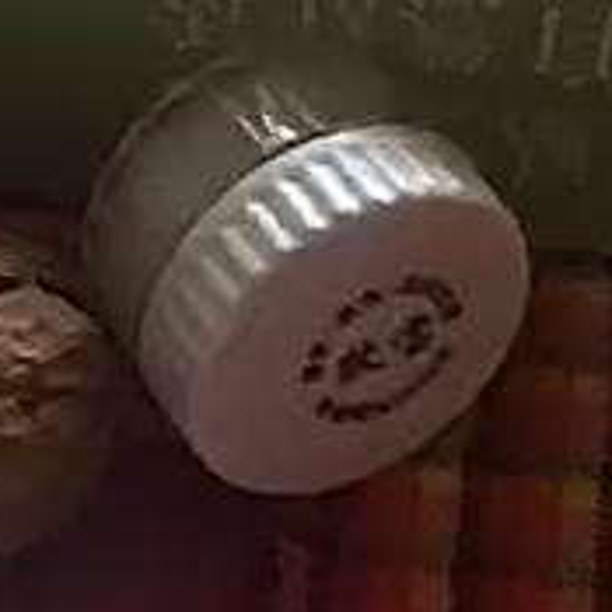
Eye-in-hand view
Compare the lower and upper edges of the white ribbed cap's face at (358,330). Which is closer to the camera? upper
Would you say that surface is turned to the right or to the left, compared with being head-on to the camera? right
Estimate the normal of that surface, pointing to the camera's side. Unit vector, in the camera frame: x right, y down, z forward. x=0.47, y=0.61, z=-0.64
